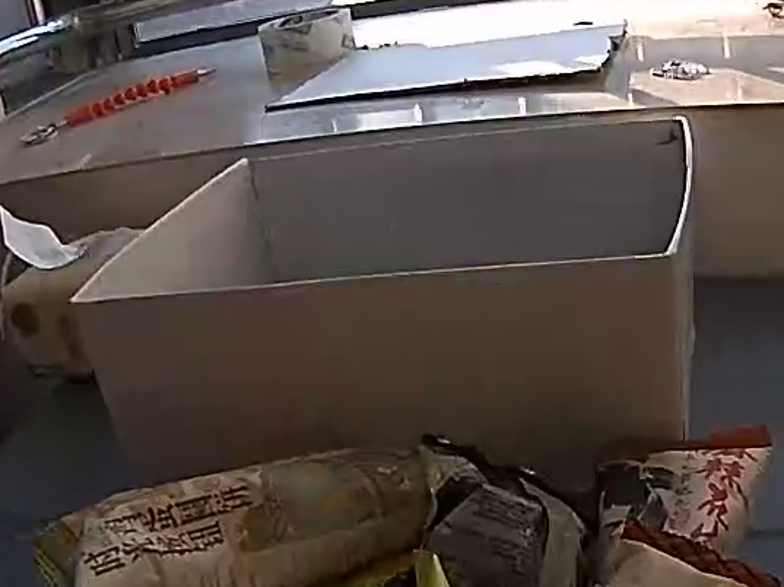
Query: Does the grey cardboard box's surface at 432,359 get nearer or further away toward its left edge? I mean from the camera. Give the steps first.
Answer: Normal (right, down, forward): (-0.22, 0.44, -0.87)
Result: Further away.
